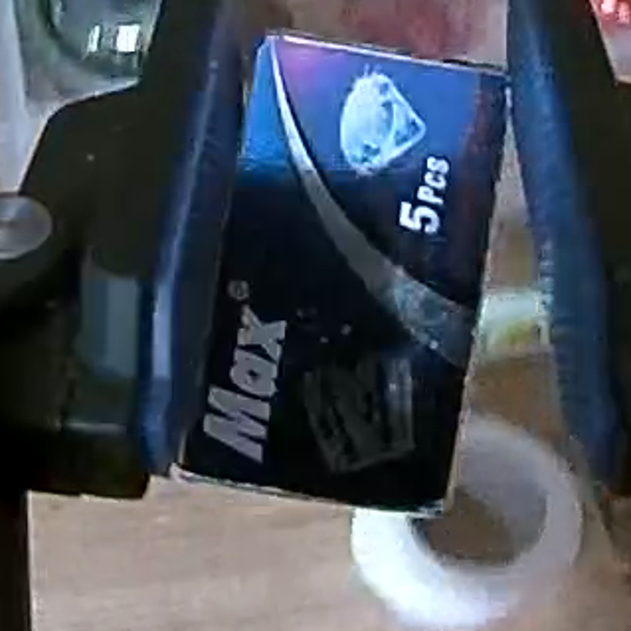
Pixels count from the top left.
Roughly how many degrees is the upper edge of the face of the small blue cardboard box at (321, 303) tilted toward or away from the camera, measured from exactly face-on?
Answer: away from the camera by 5 degrees
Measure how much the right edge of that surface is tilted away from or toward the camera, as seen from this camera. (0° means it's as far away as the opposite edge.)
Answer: away from the camera by 2 degrees
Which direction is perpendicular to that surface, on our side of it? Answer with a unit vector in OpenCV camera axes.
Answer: x=0.03, y=-0.07, z=-1.00
